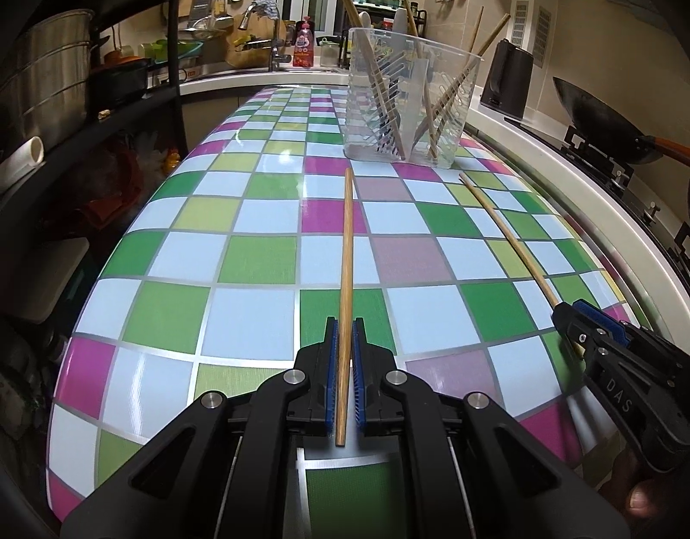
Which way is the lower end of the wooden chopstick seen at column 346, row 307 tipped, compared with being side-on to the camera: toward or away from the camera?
toward
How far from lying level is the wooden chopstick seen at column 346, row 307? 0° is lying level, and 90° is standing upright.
2°
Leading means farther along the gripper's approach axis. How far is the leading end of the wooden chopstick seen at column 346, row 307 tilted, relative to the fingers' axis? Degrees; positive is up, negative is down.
27
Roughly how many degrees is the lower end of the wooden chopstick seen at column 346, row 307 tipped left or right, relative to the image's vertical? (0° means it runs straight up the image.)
left by 2°
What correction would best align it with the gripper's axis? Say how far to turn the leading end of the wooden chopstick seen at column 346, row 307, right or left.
turn it left by 2°
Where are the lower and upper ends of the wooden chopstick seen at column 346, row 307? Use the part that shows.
column 341, row 446 and column 349, row 167
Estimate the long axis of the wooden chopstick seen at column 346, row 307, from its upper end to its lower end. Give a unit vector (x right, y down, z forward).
[-0.03, 0.70, -0.72]
